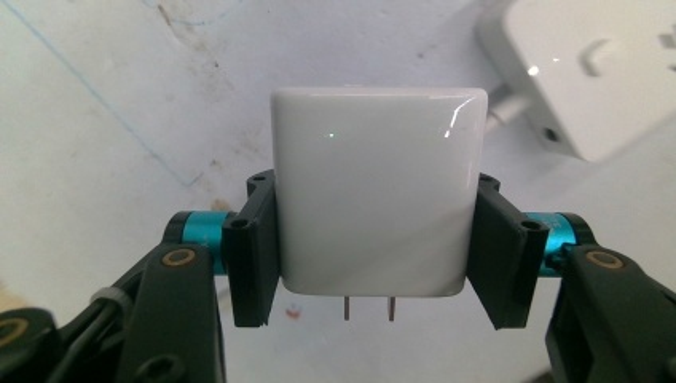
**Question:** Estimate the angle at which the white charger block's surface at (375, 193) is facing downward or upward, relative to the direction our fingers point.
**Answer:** 0°

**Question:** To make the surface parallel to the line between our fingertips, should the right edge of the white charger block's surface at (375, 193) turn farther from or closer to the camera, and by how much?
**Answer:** Turn it 2° farther from the camera

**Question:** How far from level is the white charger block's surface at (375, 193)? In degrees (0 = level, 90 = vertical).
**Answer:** 2°

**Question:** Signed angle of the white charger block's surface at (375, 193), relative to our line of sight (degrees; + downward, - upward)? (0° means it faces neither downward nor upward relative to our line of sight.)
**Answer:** 18

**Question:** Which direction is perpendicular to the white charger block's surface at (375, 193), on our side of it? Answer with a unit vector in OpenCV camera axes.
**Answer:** (-0.03, 0.30, -0.95)

